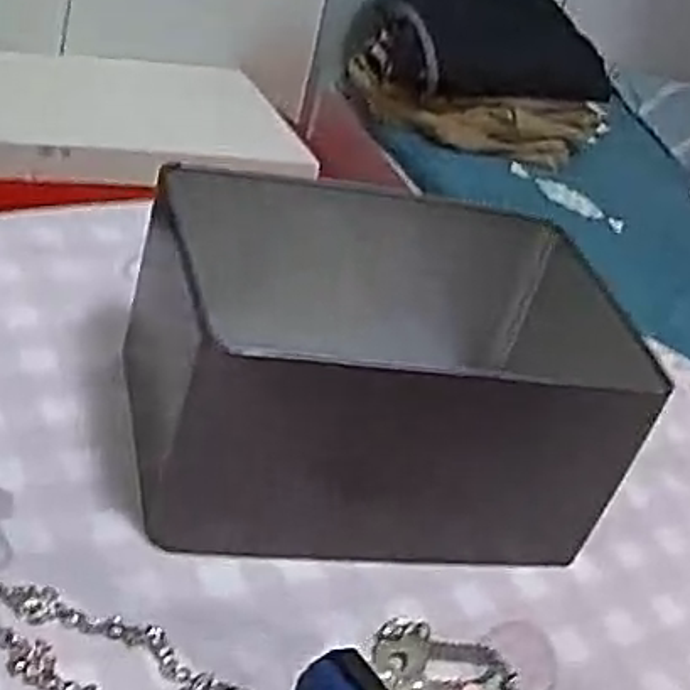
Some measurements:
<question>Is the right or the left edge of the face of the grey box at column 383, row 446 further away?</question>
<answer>Right</answer>
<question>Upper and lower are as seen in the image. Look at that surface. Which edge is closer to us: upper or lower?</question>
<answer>Upper</answer>
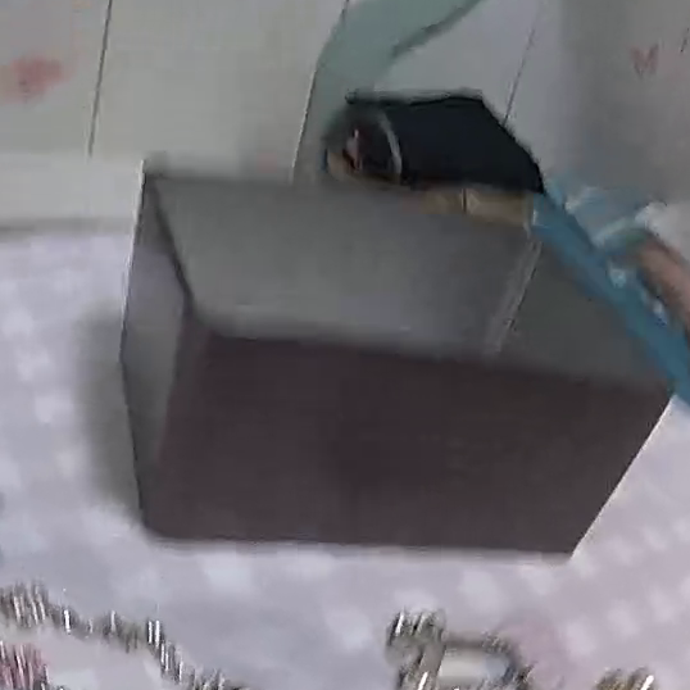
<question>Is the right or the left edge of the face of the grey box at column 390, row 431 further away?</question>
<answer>Right</answer>
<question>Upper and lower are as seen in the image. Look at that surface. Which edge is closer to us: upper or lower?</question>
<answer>Upper</answer>
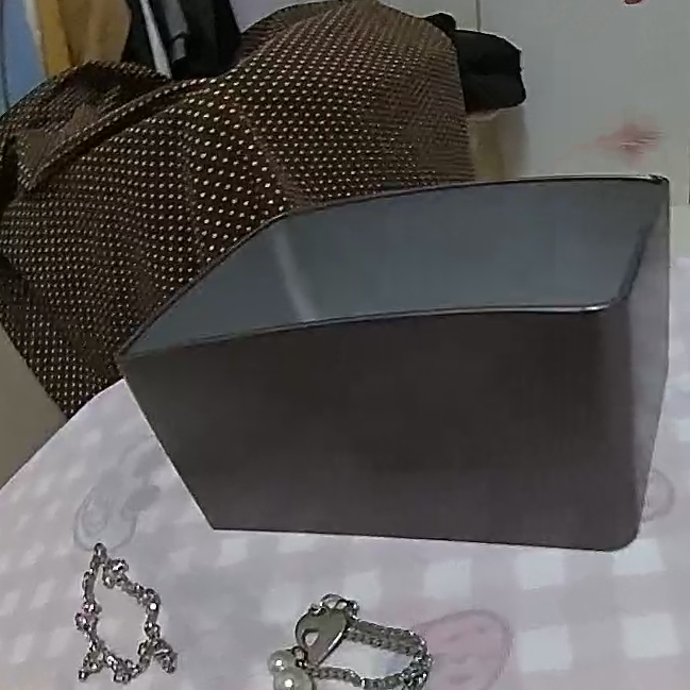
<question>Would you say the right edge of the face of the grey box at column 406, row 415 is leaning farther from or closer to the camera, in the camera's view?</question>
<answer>Closer</answer>
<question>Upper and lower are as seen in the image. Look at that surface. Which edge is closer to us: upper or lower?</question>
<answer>Upper</answer>
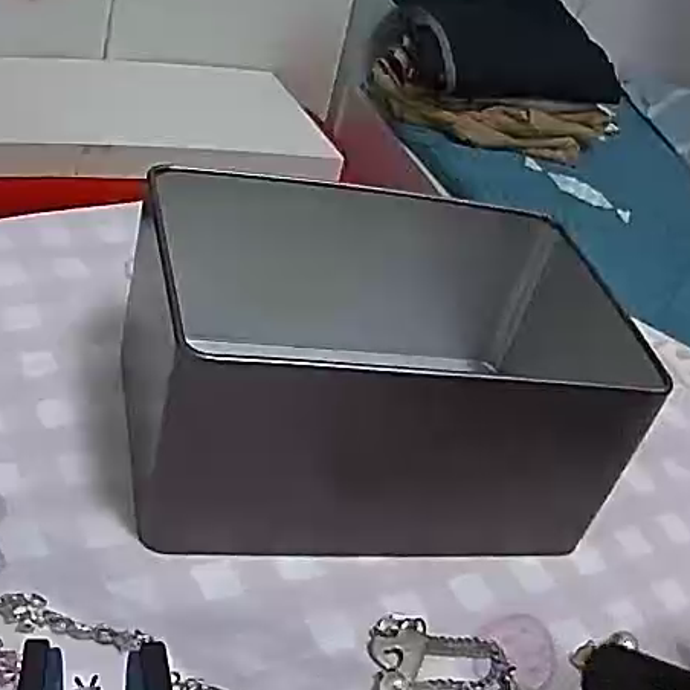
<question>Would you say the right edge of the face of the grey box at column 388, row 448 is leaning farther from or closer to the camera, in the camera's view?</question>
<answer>Farther</answer>
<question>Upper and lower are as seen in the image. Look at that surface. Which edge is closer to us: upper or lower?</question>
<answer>Upper</answer>
